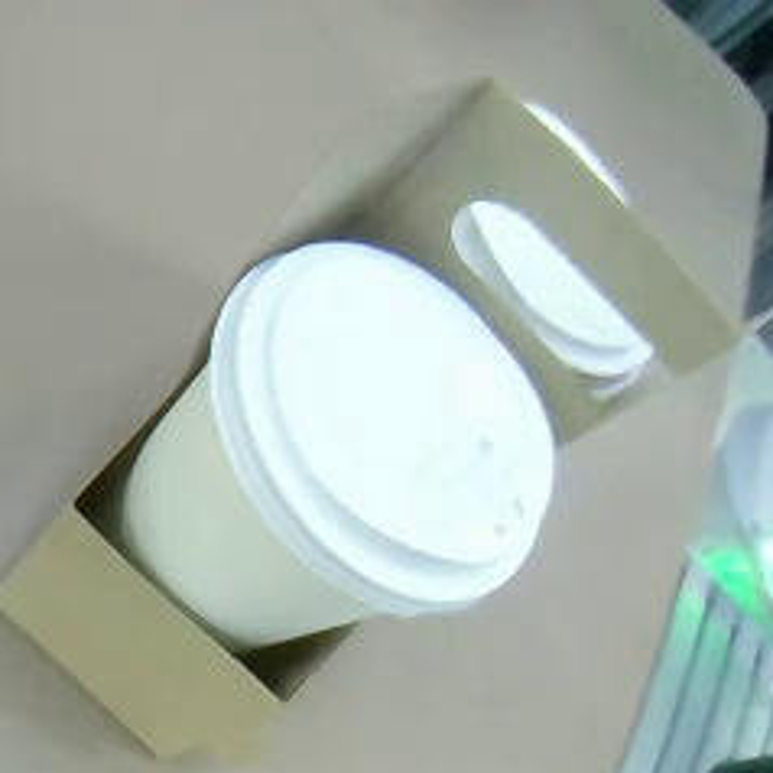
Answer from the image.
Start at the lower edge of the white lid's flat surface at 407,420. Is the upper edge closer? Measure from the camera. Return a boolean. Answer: false
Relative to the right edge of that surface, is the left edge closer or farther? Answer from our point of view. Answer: closer
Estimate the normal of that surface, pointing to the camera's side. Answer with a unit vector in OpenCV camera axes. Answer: (0.53, -0.40, -0.75)
